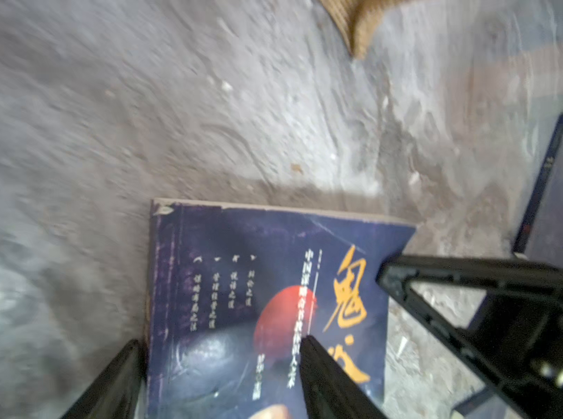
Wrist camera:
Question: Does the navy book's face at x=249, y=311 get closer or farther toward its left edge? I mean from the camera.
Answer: Closer.

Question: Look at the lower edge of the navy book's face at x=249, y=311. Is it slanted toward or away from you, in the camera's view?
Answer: Away from me.

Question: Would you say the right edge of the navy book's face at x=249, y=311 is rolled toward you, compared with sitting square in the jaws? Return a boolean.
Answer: False

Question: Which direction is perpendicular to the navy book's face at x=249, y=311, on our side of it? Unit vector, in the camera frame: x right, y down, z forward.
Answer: (0.65, 0.11, -0.75)

